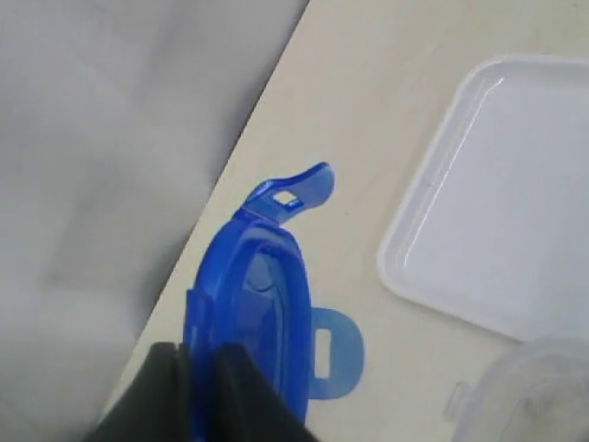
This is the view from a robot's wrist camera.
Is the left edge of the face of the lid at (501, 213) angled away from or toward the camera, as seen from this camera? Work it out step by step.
Normal (right, down, forward): [-0.52, -0.38, -0.76]
Result: away
